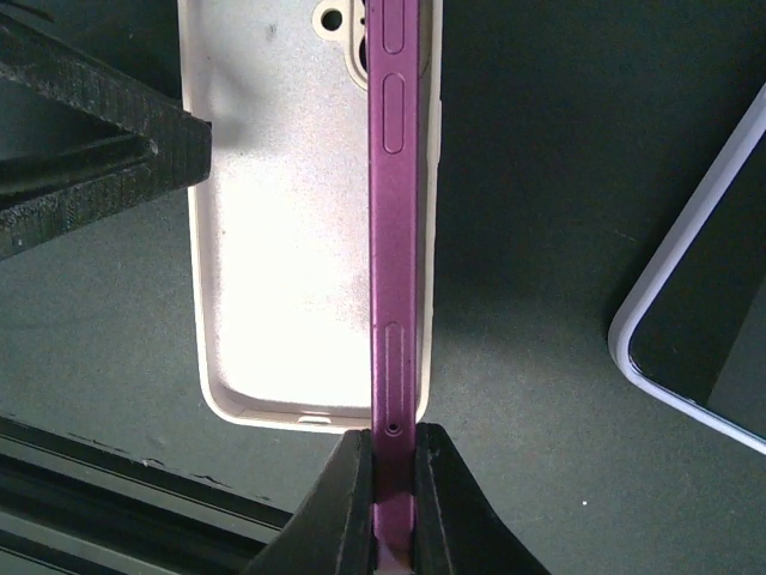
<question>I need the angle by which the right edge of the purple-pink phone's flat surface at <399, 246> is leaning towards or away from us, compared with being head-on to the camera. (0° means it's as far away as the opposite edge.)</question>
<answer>2° away.</answer>
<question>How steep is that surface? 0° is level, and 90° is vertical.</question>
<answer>9°.</answer>
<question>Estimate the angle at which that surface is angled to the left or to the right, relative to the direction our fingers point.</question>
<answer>0°.</answer>
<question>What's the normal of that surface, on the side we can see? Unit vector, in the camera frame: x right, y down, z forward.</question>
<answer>x=-0.01, y=0.09, z=-1.00</answer>
